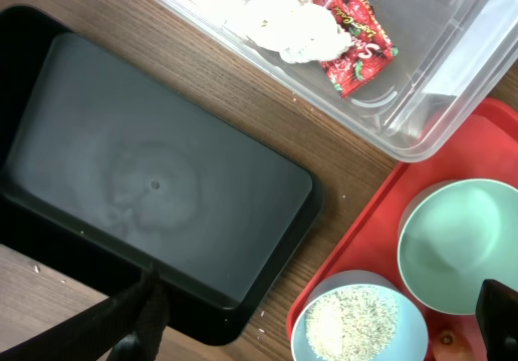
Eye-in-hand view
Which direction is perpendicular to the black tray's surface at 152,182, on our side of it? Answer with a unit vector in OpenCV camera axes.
[-0.17, 0.22, -0.96]
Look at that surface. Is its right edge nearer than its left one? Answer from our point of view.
yes
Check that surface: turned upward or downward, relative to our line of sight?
down
